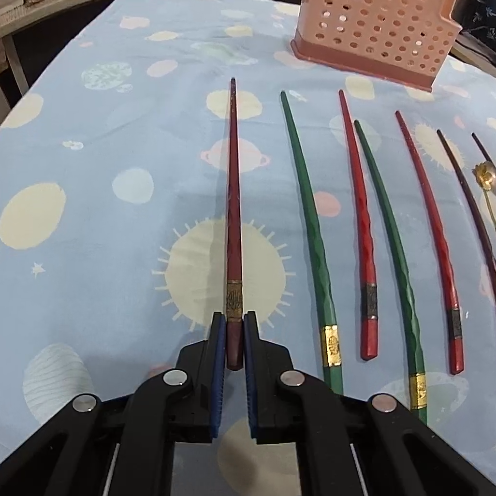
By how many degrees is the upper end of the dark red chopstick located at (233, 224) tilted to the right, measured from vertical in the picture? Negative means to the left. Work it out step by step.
Ends: upper (233, 78); lower (234, 370)
Result: 0
